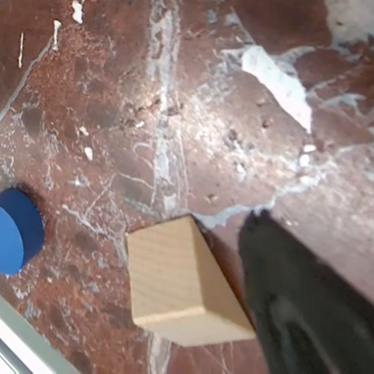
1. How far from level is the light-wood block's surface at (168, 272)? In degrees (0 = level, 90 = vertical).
46°
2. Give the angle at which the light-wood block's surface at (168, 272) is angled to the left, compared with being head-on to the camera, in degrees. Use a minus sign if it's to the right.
37
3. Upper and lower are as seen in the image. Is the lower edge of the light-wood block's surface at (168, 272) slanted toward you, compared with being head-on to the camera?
yes
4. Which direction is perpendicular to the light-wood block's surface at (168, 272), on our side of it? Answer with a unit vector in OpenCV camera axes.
x=-0.56, y=-0.34, z=-0.75
